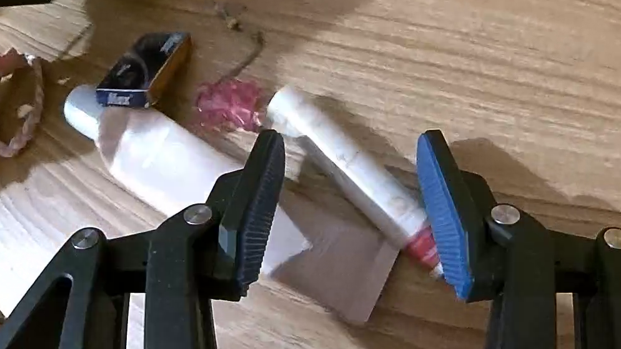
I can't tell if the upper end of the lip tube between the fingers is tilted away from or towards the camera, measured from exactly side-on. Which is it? away
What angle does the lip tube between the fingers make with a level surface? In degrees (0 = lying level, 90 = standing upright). 3 degrees
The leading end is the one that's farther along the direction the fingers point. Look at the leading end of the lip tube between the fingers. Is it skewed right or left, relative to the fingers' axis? left
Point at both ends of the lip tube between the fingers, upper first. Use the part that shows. (279, 90) and (450, 266)
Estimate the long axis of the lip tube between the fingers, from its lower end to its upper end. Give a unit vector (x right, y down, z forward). [-0.62, -0.72, 0.32]
